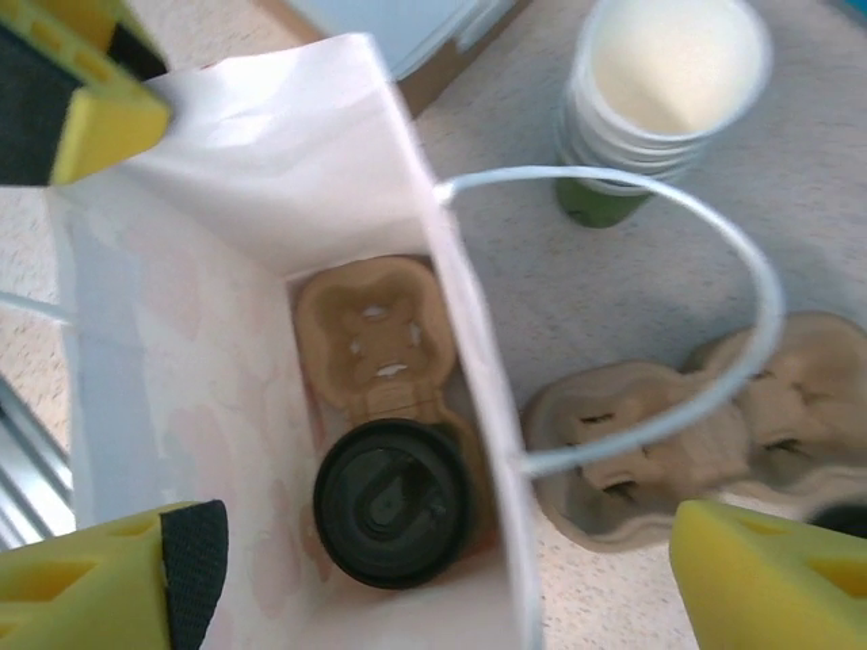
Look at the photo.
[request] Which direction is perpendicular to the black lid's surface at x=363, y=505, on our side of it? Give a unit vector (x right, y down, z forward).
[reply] x=-0.11, y=-0.19, z=-0.98
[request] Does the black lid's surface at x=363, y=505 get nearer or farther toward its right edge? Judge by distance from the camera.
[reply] nearer
